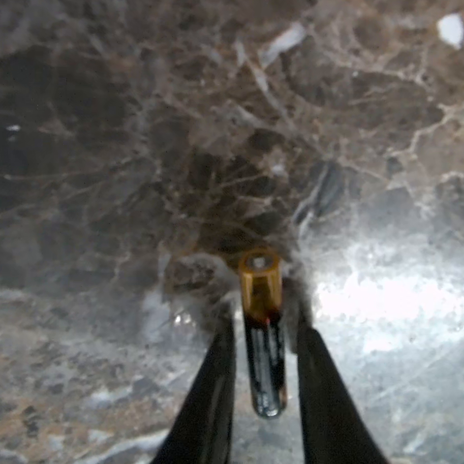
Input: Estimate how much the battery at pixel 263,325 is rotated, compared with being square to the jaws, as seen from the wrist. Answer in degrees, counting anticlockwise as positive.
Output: 4
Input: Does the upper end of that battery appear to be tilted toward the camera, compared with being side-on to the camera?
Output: Yes.
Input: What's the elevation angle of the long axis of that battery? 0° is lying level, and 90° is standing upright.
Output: 2°.
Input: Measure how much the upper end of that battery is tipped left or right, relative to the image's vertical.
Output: 5° left.
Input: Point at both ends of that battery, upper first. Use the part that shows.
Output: 256,248 and 270,417
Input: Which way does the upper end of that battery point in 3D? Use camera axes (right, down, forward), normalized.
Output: [-0.11, -0.89, -0.44]
